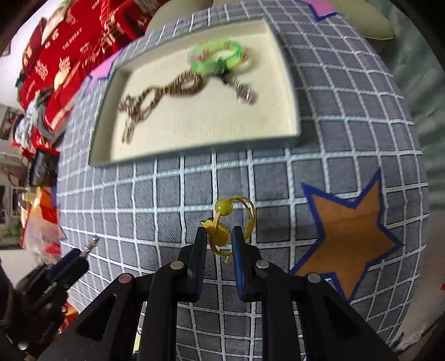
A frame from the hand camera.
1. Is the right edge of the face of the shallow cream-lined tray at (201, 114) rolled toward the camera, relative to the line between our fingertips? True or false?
True
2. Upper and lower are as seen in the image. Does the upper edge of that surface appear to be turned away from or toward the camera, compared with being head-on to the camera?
Away
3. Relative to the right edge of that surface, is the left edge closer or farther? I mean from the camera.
Farther
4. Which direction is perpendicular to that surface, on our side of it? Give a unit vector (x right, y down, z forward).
x=-0.27, y=-0.13, z=-0.95
